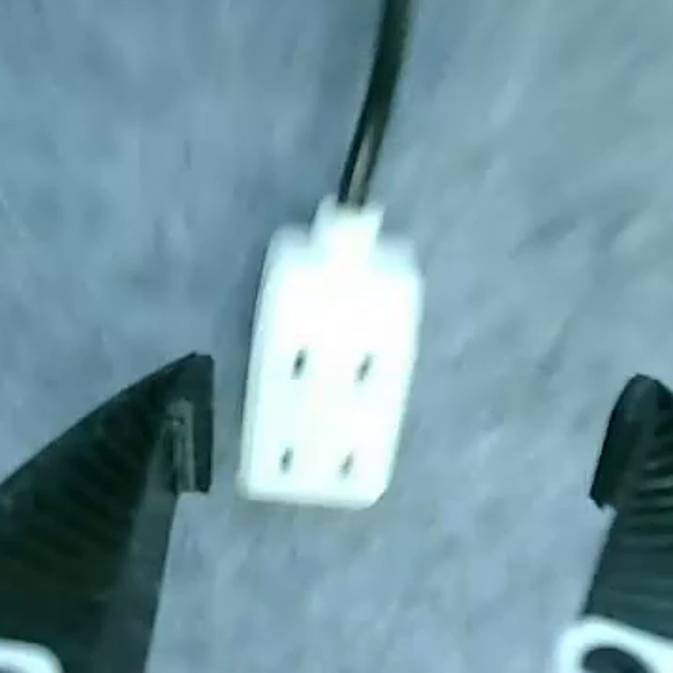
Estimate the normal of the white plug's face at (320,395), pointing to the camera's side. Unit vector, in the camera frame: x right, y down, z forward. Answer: [0.04, 0.46, -0.89]
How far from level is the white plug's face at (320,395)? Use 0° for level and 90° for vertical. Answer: 2 deg.
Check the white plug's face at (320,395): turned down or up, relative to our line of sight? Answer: Down.
